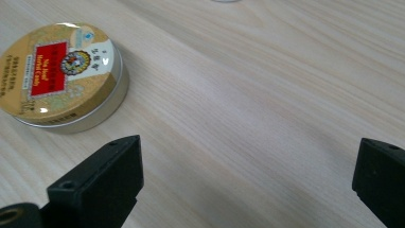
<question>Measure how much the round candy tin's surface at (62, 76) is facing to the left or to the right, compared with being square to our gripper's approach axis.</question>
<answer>2 deg to the left</answer>
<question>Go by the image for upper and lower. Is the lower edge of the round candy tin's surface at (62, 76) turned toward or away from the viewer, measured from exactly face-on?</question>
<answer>toward the viewer</answer>
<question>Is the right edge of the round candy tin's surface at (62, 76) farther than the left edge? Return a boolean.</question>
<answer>false</answer>
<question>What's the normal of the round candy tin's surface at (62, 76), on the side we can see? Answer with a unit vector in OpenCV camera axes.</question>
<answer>x=-0.10, y=-0.45, z=-0.89</answer>
